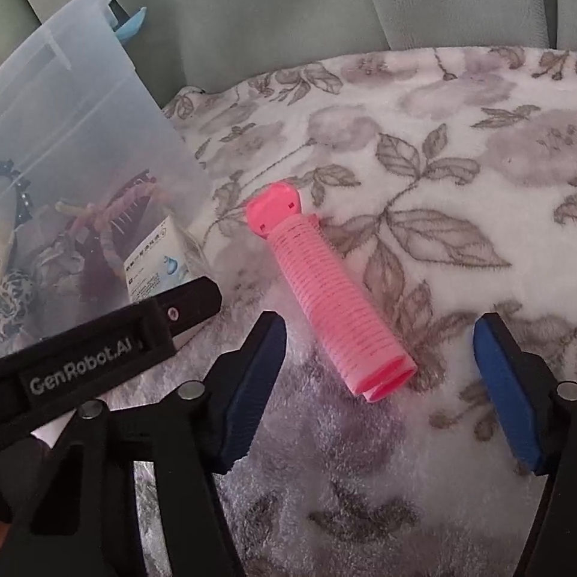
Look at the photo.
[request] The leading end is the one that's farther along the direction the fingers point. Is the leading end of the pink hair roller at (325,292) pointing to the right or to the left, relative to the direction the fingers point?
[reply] left
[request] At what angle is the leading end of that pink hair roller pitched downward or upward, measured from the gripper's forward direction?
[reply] up by 23°
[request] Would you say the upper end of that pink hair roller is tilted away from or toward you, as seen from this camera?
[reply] away
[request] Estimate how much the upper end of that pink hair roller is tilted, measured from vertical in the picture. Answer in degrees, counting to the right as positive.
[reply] -32
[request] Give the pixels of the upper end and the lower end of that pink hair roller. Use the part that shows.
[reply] (264,188) and (392,393)
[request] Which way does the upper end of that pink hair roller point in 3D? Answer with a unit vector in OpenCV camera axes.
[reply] (-0.34, -0.67, 0.67)
